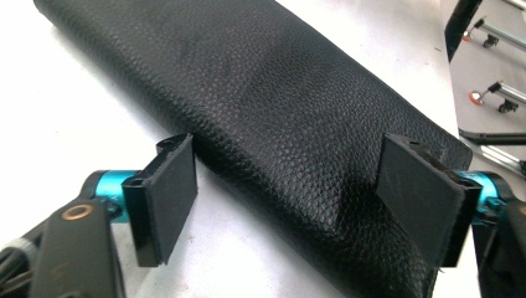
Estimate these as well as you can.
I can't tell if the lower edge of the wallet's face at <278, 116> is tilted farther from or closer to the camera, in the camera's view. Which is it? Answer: closer to the camera
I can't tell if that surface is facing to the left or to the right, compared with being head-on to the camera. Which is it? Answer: to the right
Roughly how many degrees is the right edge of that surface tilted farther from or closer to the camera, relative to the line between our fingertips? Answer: 14° farther from the camera
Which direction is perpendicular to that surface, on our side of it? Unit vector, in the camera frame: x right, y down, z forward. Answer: (0.25, -0.46, -0.85)
